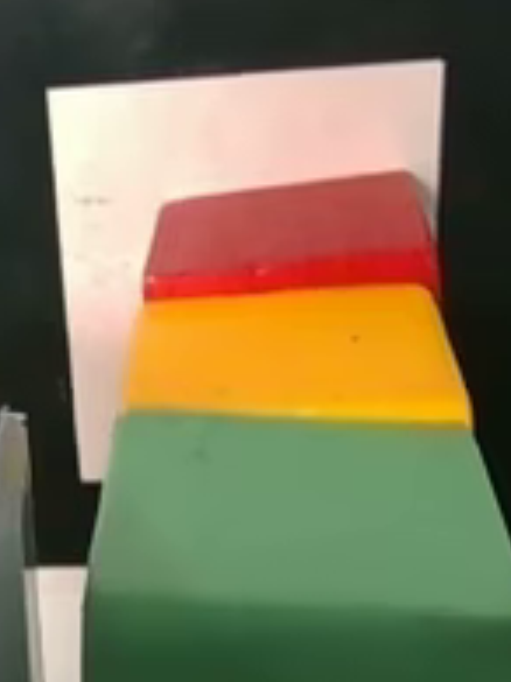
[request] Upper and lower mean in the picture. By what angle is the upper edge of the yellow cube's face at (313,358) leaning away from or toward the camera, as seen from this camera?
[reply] Away by 67°.
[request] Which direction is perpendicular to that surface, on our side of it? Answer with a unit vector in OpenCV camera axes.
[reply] x=-0.04, y=-0.92, z=-0.38
